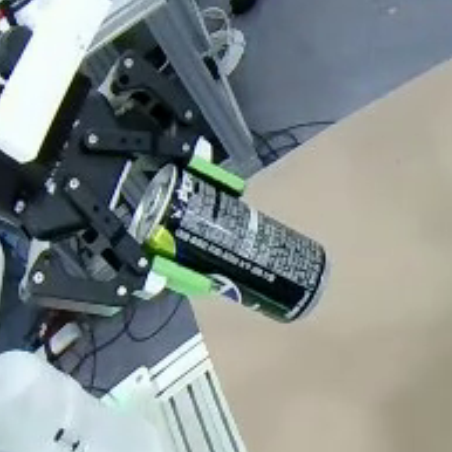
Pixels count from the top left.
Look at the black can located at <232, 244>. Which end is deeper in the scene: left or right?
Right.
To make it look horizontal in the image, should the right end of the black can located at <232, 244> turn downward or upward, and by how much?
Turn it up by 31 degrees.
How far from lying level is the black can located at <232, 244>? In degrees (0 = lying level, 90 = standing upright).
63 degrees.
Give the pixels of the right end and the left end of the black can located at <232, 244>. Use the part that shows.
<319, 296> and <145, 191>
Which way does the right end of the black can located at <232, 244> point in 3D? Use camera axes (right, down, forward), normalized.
x=0.80, y=0.48, z=0.35
